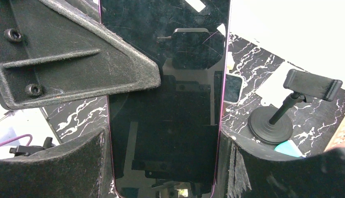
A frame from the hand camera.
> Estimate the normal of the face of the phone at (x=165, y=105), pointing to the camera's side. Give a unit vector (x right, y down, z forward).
(-0.06, 0.26, -0.97)
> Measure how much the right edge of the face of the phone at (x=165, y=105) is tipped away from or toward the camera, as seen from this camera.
Toward by 6°.
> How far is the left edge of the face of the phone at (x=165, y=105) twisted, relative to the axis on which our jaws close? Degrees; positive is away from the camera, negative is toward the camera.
3
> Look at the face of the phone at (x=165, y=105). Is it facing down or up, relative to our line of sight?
Down.
